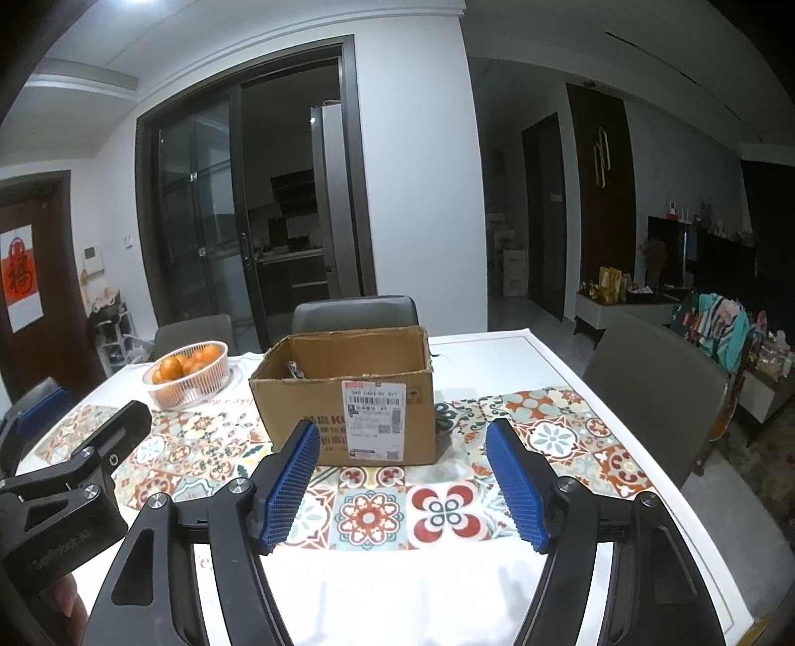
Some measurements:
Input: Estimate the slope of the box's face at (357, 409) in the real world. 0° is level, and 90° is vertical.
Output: 89 deg.
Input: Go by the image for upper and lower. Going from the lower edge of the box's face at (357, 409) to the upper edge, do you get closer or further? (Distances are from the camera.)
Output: Closer.
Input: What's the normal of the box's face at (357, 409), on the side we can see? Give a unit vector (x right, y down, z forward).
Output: x=-0.04, y=0.36, z=-0.93
